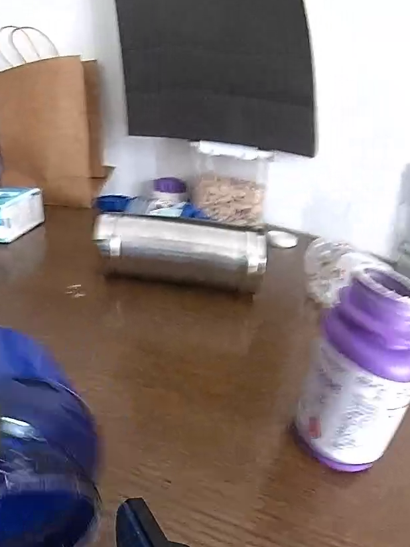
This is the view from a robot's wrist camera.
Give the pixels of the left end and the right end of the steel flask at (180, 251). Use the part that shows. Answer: (92, 241) and (265, 267)
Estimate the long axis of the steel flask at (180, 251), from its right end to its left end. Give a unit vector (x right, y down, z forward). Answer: [-0.99, -0.14, 0.04]
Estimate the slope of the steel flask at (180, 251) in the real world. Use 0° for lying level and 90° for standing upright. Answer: 1 degree
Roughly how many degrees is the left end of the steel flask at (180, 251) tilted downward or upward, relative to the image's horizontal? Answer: Up by 9 degrees
